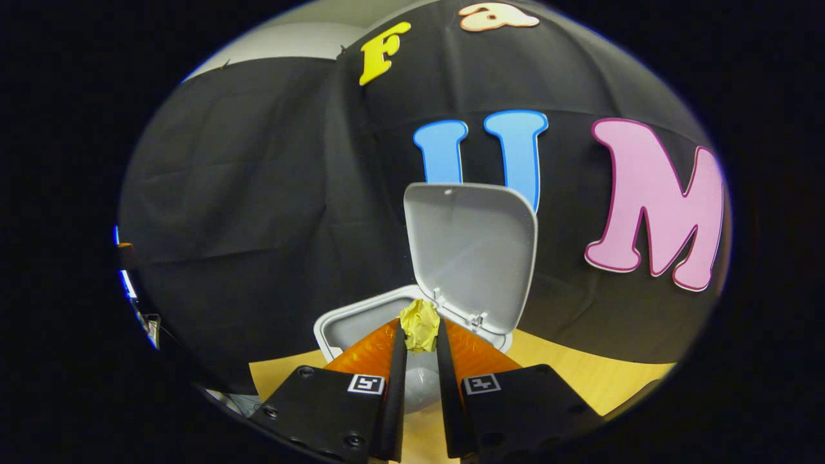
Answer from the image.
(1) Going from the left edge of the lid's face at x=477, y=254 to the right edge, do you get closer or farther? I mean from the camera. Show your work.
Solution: Normal (right, down, forward): [-0.80, 0.26, -0.55]
Result: Closer.
